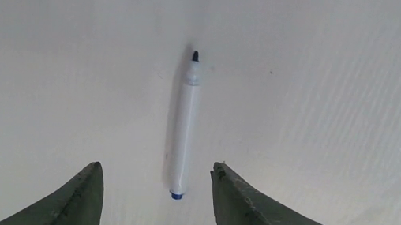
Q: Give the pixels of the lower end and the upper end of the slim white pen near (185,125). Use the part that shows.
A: (175,199) and (195,51)
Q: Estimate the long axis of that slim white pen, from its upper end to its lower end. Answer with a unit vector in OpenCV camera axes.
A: (-0.14, 0.92, 0.37)
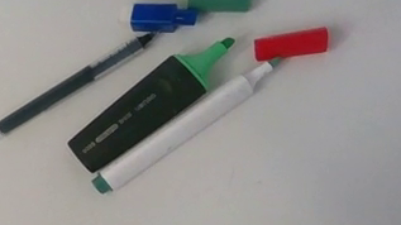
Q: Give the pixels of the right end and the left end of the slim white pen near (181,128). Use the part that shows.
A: (278,60) and (96,188)
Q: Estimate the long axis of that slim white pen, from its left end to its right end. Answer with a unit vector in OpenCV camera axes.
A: (0.78, -0.61, 0.15)
